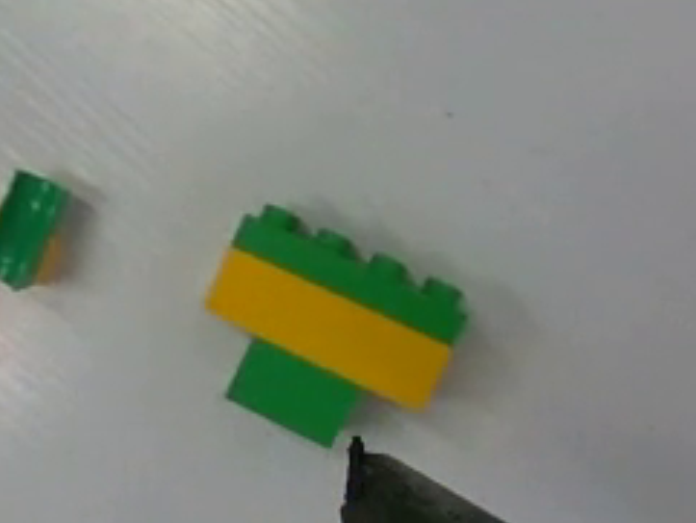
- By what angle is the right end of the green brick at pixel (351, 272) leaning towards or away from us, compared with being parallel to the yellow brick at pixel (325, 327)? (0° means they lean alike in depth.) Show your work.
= Ends: right (465, 327); left (242, 220)
Axis, left to right (right, down, forward): x=0.90, y=0.44, z=-0.05
Other ends: right (438, 380); left (216, 275)
Other axis, left to right: x=0.90, y=0.43, z=-0.01
Result: 2° towards
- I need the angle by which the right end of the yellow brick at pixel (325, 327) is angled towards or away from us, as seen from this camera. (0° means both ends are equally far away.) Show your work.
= Ends: right (438, 380); left (216, 275)
Axis, left to right (right, down, forward): x=0.90, y=0.43, z=-0.01
Result: 0°
